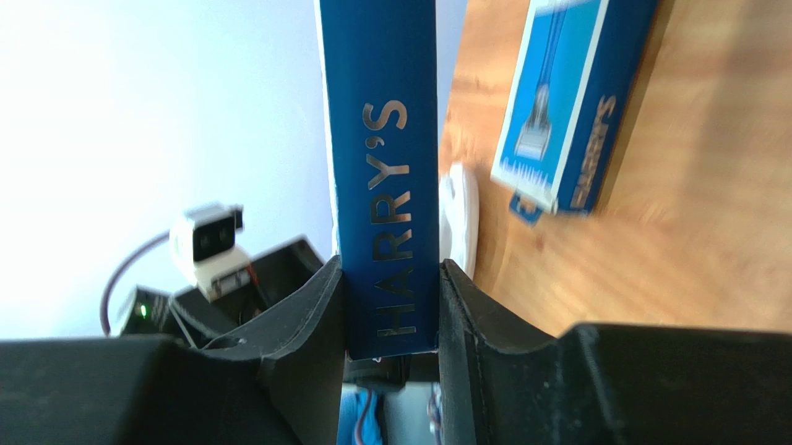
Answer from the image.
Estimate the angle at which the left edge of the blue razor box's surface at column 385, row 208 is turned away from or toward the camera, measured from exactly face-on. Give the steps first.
Normal (right, down, forward): [0.08, 0.26, -0.96]
Result: toward the camera by 3 degrees

